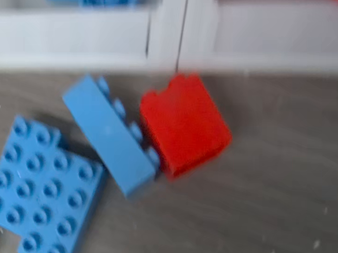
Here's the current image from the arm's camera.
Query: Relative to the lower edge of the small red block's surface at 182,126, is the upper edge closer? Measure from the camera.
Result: no
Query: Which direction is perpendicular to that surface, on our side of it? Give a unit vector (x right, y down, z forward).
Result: x=0.05, y=-0.28, z=-0.96
